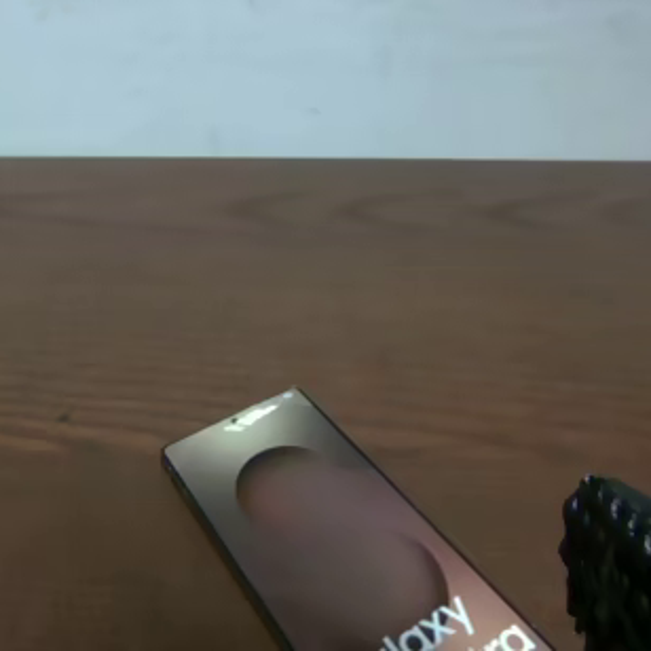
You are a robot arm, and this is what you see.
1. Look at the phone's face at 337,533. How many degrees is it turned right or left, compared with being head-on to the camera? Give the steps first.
Normal (right, down, forward): [0.03, -0.78, -0.62]
Result: 3° right
